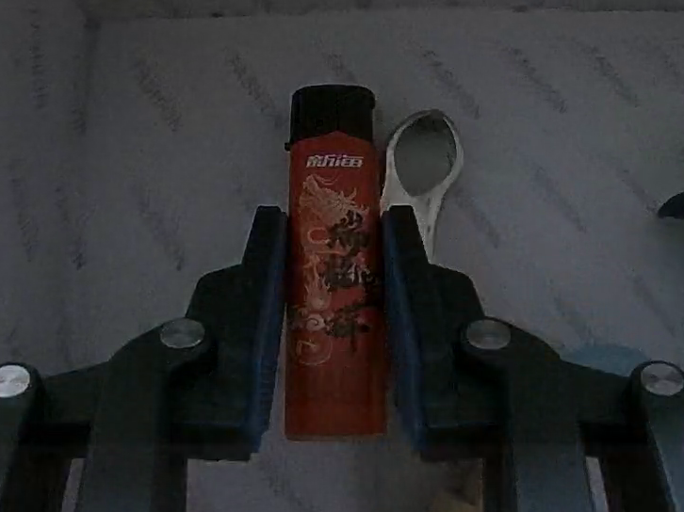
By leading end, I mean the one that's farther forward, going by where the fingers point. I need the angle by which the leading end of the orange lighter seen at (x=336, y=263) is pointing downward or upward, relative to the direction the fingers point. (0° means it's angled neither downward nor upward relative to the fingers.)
43 degrees upward.
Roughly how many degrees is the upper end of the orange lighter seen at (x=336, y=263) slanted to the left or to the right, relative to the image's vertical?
2 degrees to the left.
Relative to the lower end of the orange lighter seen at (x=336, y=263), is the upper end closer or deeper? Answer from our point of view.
Deeper.
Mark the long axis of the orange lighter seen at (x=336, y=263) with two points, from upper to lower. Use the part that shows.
(x=331, y=85) and (x=341, y=440)
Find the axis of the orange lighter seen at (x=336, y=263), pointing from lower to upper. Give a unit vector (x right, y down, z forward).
(-0.03, -0.97, 0.24)
